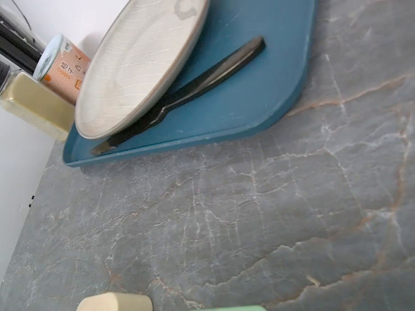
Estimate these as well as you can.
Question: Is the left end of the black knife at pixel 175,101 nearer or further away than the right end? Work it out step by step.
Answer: Ends: left 93,155; right 264,42
Axis, right to left (right, down, forward): x=-0.82, y=0.34, z=0.46
Result: further away

